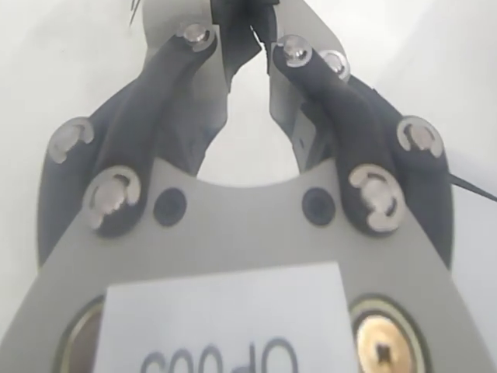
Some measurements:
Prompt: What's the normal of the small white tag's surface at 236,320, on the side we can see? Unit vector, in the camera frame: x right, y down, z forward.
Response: x=-0.03, y=-0.50, z=-0.87

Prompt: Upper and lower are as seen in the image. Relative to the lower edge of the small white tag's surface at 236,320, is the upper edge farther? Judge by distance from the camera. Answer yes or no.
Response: Yes

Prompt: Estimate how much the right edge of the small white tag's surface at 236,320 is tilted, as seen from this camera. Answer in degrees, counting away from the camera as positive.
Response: -3

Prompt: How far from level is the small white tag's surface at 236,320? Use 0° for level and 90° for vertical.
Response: 76 degrees

